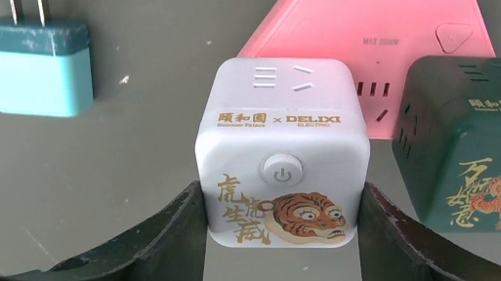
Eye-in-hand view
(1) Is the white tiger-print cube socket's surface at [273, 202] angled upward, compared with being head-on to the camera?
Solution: no
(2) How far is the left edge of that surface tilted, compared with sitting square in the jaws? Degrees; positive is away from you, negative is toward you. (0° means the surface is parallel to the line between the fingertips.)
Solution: -1
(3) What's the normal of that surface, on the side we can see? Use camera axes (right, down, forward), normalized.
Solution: (-0.07, 0.52, -0.85)
